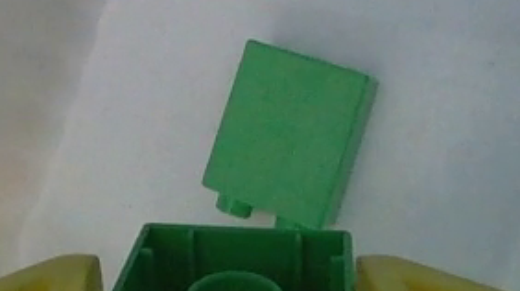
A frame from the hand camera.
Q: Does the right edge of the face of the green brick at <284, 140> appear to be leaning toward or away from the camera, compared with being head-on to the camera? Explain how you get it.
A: Normal (right, down, forward): x=-0.30, y=-0.02, z=-0.95
Result: Toward the camera.
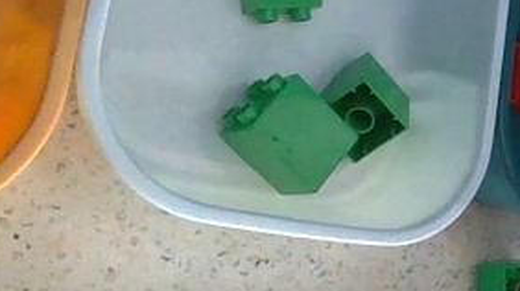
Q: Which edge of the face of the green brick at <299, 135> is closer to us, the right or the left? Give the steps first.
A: Normal (right, down, forward): x=0.37, y=-0.04, z=-0.93
Result: The left edge.
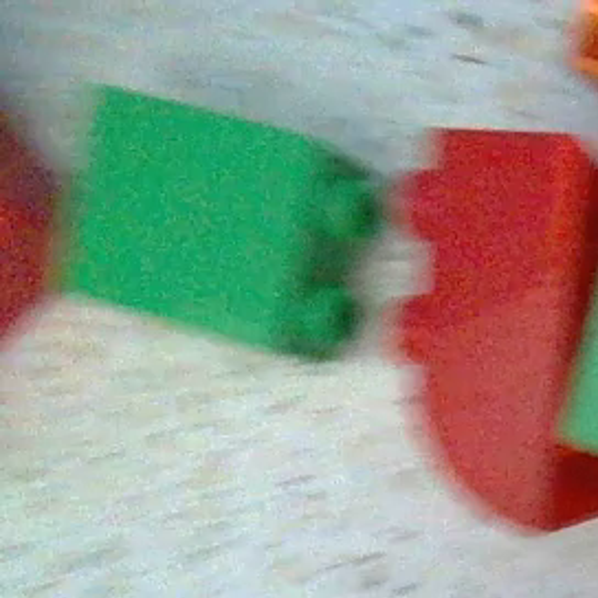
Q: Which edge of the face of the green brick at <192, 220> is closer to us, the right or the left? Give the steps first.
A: Normal (right, down, forward): x=-0.56, y=-0.10, z=-0.82
Result: The right edge.
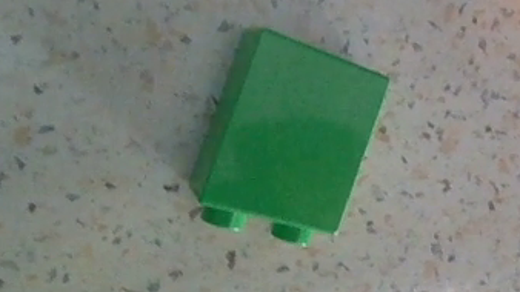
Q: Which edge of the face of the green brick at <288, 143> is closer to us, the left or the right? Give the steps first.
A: Normal (right, down, forward): x=0.20, y=0.14, z=-0.97
Result: The left edge.
